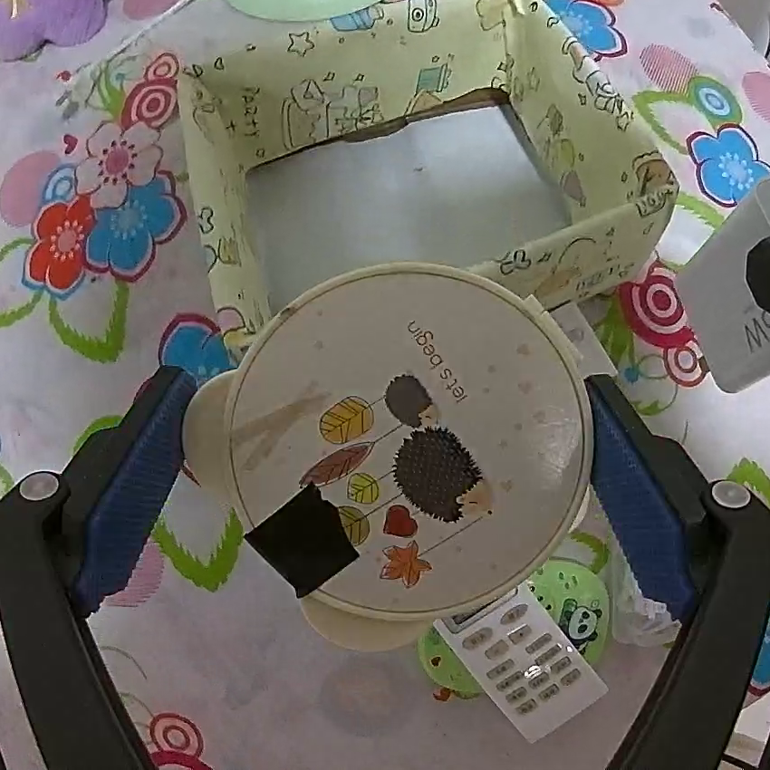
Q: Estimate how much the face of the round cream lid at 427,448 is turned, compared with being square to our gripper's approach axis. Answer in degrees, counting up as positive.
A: 33
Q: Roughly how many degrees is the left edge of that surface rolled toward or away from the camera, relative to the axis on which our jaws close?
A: Away by 4 degrees.
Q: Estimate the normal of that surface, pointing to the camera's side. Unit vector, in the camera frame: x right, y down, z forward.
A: x=-0.05, y=-0.01, z=-1.00
